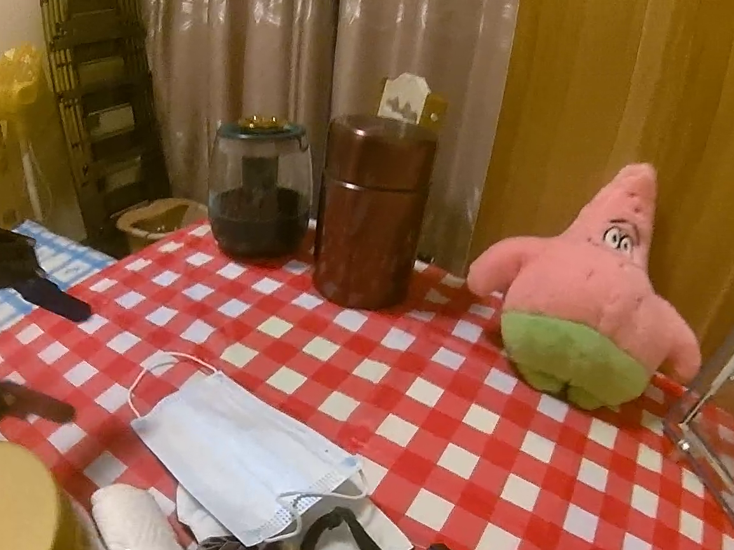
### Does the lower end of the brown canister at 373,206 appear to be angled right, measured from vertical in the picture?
no

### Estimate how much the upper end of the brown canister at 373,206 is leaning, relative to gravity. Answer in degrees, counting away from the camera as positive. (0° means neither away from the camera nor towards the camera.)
6

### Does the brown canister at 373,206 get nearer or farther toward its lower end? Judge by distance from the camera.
farther

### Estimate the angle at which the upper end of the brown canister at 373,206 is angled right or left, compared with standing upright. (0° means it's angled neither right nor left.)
right by 1°

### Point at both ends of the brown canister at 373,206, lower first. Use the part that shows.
357,309 and 388,104

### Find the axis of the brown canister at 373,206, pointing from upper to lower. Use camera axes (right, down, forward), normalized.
(-0.14, 0.91, 0.38)

